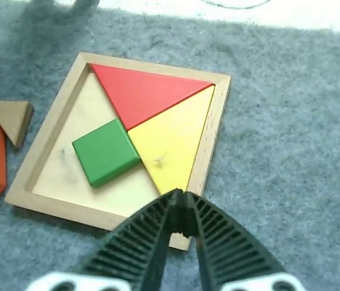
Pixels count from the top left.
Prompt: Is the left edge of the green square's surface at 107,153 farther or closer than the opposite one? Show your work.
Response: Normal (right, down, forward): [-0.19, -0.39, -0.90]
Result: farther

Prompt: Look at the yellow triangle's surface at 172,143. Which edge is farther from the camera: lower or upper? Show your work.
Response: Normal (right, down, forward): [-0.17, -0.40, -0.90]
Result: upper

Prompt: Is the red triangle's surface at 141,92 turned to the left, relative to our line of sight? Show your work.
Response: Normal (right, down, forward): [-0.19, -0.42, -0.89]
Result: yes

